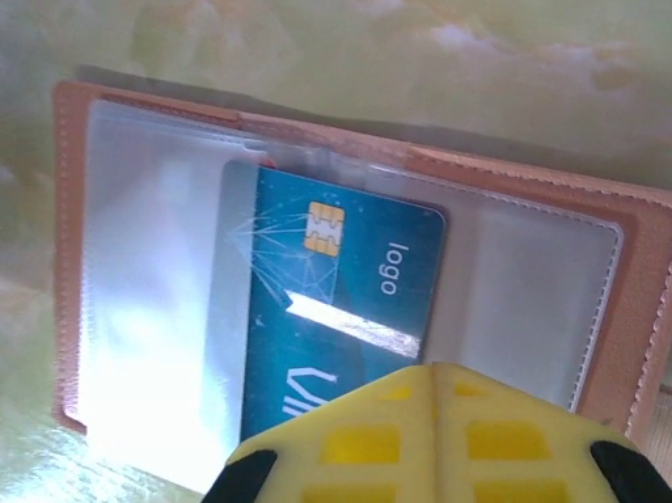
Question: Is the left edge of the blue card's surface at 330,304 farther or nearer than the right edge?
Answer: Farther

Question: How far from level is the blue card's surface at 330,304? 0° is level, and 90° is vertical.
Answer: 1 deg

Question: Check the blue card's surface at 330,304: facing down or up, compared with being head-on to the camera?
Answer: Down

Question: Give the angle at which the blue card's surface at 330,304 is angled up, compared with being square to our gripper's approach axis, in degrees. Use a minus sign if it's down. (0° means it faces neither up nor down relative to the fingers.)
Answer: 16

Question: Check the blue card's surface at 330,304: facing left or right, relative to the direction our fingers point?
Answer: Left

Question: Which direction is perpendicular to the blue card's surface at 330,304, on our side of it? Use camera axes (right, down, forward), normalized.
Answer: x=-0.45, y=0.25, z=-0.85

